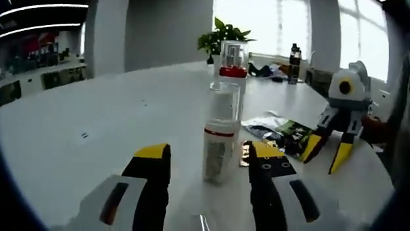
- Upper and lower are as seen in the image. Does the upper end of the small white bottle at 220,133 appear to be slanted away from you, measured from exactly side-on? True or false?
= false
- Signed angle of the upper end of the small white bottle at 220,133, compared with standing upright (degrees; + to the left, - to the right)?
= 0
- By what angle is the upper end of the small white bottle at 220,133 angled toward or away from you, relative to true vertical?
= 7 deg away from me
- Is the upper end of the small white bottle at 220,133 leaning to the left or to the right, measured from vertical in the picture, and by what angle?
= 7 deg to the right
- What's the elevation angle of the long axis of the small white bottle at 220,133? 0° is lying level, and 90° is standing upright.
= 83 deg
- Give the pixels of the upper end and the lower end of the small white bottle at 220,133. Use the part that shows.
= 225,82 and 213,182
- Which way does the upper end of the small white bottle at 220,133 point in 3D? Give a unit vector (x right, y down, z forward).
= [0.06, -0.94, -0.34]
